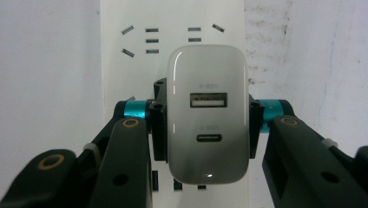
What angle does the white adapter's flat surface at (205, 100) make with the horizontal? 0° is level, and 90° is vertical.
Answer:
5°
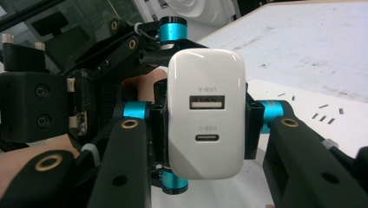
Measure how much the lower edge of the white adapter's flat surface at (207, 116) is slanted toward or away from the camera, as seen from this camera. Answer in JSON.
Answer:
{"direction": "away", "degrees": 6}
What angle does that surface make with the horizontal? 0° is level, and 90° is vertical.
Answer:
63°
